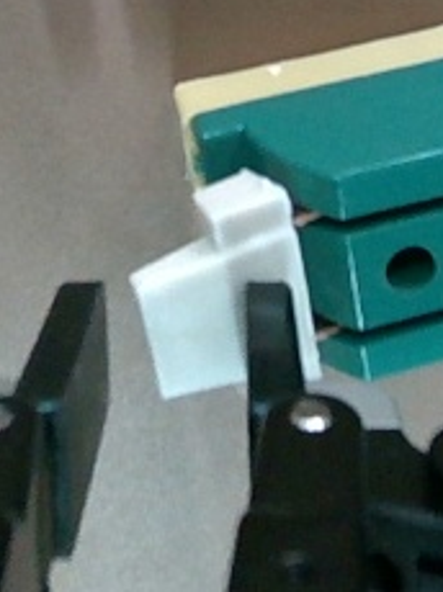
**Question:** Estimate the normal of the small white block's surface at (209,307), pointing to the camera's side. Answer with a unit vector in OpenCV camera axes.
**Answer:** x=0.15, y=0.42, z=-0.90

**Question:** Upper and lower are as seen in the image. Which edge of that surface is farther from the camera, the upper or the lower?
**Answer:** lower

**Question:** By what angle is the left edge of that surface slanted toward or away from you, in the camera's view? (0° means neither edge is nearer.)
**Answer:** 9 degrees toward

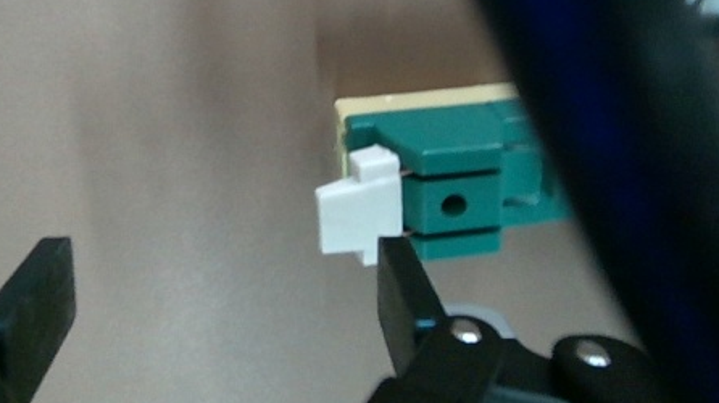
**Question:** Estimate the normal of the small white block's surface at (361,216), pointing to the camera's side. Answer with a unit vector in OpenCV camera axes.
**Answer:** x=0.21, y=0.44, z=-0.87

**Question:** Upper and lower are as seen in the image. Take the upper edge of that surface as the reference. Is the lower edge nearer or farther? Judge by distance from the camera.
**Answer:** farther

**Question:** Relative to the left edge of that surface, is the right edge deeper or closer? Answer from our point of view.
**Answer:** deeper

